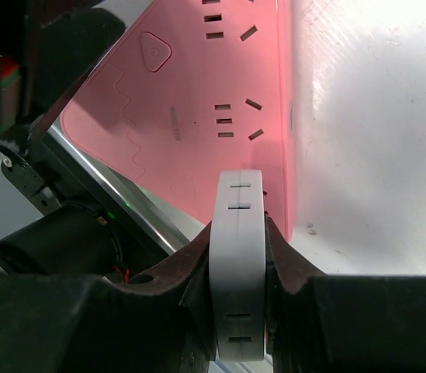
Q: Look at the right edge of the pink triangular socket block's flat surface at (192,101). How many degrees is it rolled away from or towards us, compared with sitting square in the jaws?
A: towards by 9°
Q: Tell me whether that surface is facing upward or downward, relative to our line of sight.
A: down
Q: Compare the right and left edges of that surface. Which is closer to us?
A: right
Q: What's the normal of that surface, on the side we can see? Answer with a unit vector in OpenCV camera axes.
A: x=-0.29, y=0.43, z=-0.85
